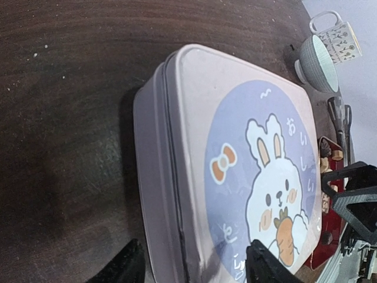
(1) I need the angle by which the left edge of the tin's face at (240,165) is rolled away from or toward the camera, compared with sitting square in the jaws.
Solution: 36° toward
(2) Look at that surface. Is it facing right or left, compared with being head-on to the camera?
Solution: Right
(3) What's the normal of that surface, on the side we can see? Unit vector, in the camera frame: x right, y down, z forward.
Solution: (0.55, -0.14, -0.82)
